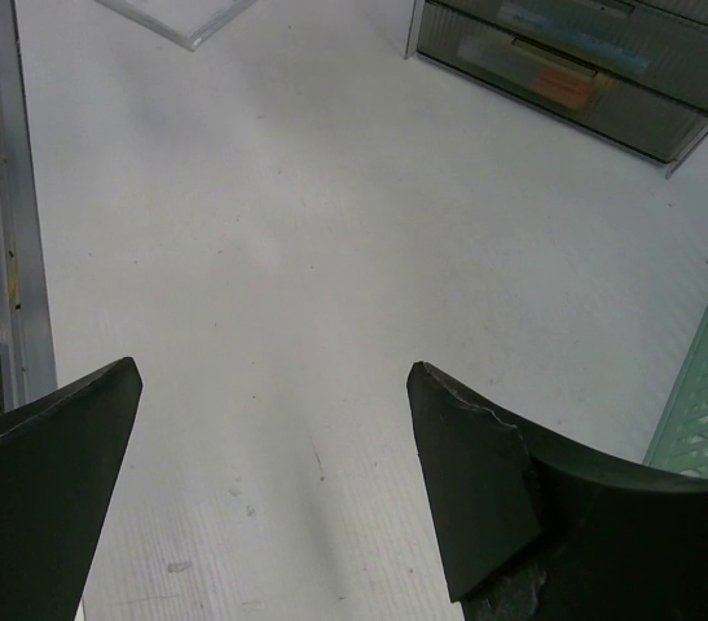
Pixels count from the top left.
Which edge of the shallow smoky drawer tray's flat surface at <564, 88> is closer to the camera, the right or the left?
the right edge

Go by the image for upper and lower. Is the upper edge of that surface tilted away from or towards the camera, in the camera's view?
towards the camera

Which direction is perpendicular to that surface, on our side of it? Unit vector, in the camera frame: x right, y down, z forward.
[-0.56, 0.73, -0.39]

